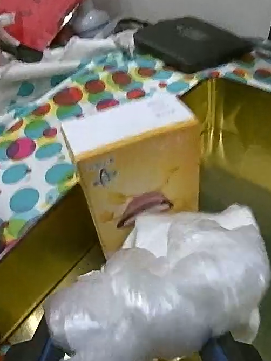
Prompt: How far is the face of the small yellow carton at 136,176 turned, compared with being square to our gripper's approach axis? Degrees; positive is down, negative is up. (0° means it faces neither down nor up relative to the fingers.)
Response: 33

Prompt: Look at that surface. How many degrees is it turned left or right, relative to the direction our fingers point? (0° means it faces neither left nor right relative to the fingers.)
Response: 21° right.

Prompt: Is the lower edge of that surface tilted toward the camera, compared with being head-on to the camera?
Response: No.

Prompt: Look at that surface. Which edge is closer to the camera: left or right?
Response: Left.

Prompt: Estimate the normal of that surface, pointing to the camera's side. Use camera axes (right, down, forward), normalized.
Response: [0.32, 0.61, -0.73]

